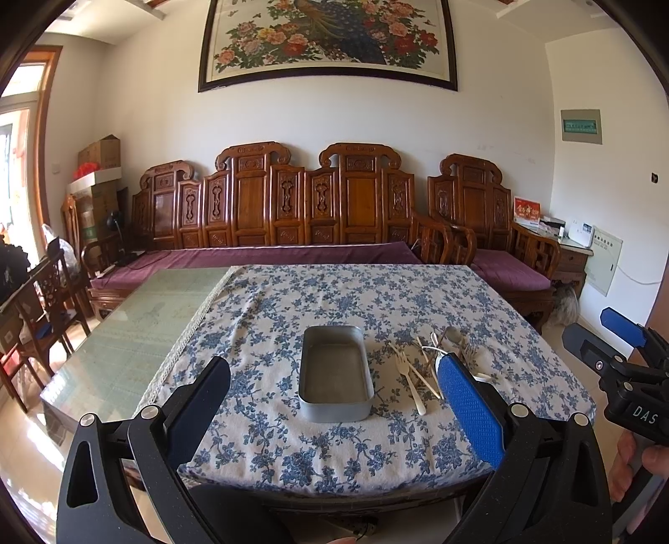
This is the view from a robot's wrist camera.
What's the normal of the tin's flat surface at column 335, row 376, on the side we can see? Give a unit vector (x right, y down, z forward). (0.01, -0.91, -0.42)
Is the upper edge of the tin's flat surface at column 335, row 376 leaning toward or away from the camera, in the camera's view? away from the camera
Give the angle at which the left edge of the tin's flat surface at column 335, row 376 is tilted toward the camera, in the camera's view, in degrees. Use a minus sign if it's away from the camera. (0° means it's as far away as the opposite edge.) 1
